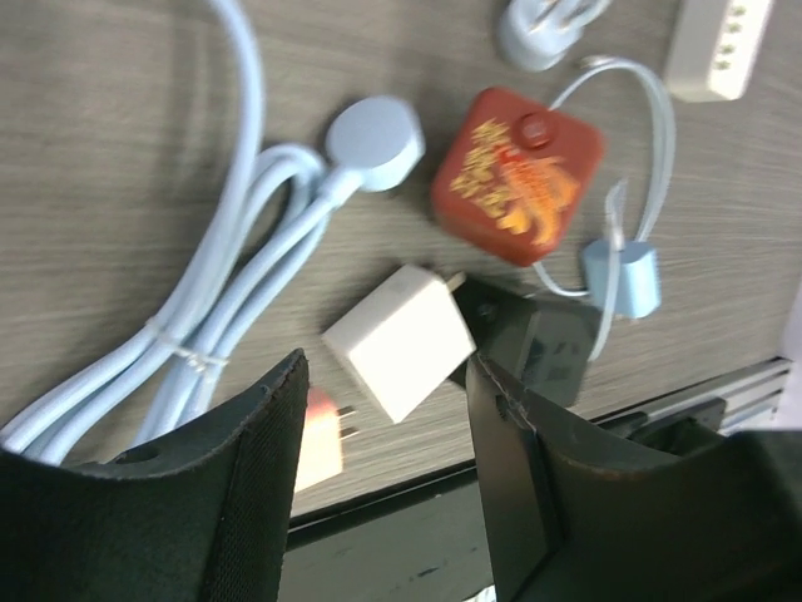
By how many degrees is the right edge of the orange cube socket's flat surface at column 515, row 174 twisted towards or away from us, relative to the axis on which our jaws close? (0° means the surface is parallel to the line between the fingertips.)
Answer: 8° towards
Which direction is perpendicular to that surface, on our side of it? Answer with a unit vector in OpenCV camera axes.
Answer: [-0.14, -0.04, -0.99]
